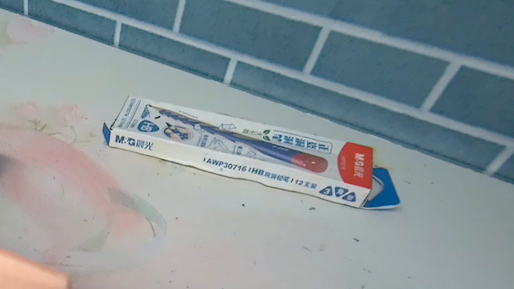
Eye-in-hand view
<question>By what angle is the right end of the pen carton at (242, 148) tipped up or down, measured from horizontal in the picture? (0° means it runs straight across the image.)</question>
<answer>down by 14°</answer>
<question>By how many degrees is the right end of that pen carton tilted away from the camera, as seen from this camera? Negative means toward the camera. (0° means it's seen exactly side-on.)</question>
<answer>2</answer>
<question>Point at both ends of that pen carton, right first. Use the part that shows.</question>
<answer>(405, 190) and (107, 115)</answer>
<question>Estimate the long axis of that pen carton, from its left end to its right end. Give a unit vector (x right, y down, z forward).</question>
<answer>[0.95, 0.31, 0.05]</answer>
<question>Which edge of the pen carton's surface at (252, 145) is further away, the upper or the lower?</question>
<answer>upper</answer>
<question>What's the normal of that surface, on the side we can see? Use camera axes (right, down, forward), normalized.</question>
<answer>[0.29, -0.82, -0.49]</answer>
